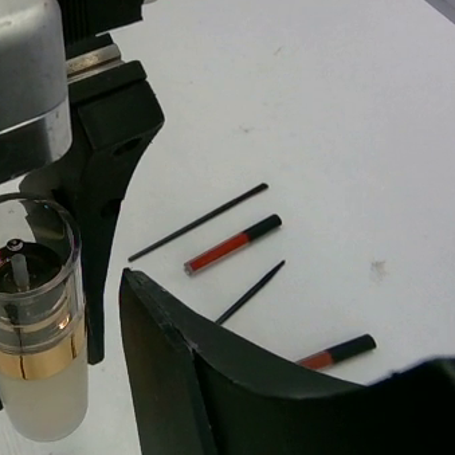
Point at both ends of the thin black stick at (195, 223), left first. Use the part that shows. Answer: (128, 260) and (266, 184)
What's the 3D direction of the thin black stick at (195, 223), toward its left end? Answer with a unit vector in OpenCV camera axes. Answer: (-0.80, 0.47, -0.38)
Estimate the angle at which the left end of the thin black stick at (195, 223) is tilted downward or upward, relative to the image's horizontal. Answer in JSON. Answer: {"direction": "down", "degrees": 29}
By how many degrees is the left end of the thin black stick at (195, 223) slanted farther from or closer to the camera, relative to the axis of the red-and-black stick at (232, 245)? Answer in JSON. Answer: {"direction": "closer", "degrees": 2}
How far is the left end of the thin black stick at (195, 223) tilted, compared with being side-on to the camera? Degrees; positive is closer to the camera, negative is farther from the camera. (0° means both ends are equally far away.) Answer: 20
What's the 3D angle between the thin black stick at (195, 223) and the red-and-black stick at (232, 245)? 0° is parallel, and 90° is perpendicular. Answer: 2°
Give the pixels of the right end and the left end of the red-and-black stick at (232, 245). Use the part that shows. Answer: (280, 218) and (186, 271)
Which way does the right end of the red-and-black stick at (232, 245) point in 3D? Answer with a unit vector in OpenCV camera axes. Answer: (0.81, -0.47, 0.36)
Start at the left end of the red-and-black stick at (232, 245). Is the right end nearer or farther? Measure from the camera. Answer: Farther
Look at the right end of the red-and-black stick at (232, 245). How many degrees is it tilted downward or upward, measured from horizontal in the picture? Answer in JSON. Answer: {"direction": "up", "degrees": 29}
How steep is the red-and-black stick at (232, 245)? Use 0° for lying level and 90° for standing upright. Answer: 2°
